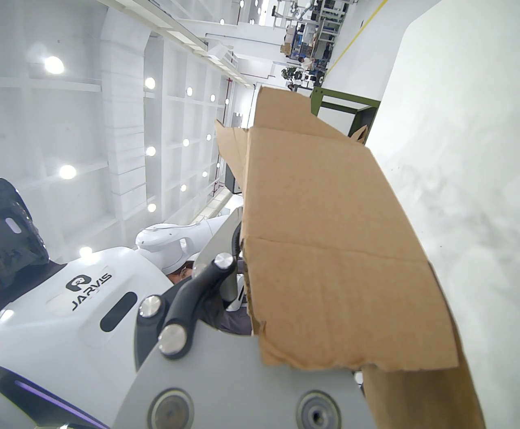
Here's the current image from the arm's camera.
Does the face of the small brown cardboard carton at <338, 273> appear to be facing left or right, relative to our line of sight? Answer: Right.
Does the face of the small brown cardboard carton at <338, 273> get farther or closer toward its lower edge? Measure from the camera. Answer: Closer.
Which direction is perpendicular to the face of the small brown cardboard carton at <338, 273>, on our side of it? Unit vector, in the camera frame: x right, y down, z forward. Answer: (0.09, -0.53, -0.85)
